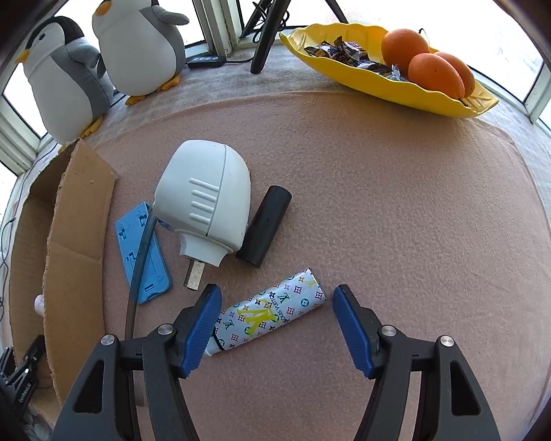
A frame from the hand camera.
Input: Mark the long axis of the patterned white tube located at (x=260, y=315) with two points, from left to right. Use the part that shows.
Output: (x=201, y=345) and (x=318, y=281)
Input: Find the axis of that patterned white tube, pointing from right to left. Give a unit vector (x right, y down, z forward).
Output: [-0.86, 0.48, -0.14]
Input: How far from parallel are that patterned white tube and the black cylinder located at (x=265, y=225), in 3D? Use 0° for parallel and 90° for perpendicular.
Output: 37°.
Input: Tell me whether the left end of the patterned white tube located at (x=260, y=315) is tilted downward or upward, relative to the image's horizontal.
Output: Down.
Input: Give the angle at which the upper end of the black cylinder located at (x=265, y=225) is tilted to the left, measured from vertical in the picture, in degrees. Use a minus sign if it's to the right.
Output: -25
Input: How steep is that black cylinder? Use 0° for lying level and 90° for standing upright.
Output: 0°.
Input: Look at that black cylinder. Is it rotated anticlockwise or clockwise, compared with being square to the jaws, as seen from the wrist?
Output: Clockwise.
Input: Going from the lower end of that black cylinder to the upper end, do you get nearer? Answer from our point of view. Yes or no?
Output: No.
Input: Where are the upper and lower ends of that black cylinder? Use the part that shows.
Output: (x=282, y=187) and (x=247, y=263)
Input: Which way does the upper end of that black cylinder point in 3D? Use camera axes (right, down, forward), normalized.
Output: [0.39, -0.86, 0.33]
